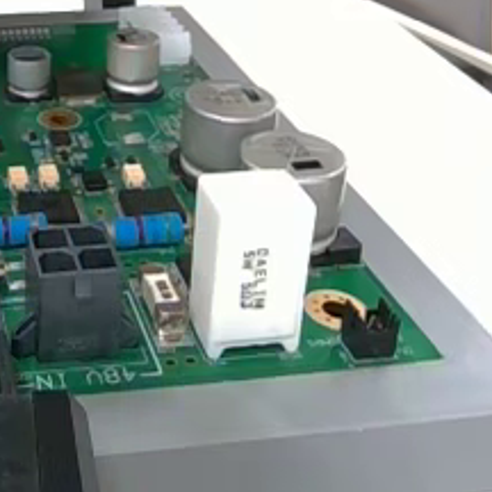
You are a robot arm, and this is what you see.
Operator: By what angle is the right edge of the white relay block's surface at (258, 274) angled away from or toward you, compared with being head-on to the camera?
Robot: 22 degrees away
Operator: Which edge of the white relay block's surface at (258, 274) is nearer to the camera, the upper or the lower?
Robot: upper
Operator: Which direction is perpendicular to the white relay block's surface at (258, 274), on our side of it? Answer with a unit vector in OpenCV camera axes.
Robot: (0.31, 0.49, -0.81)
